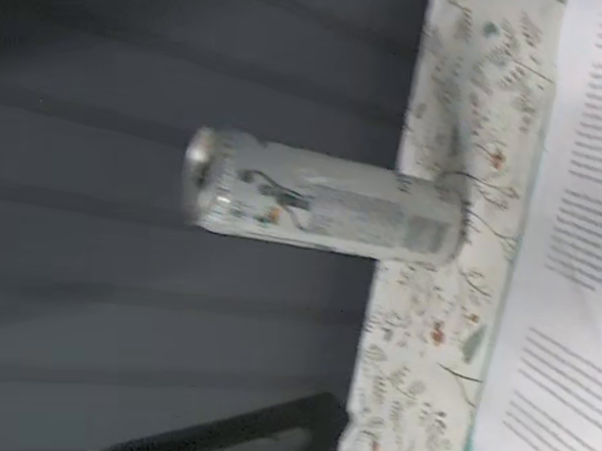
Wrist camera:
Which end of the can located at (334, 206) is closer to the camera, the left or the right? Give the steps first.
Ends: left (181, 173); right (462, 233)
Axis, right to left (right, down, forward): (-0.94, -0.18, -0.29)
Result: Left
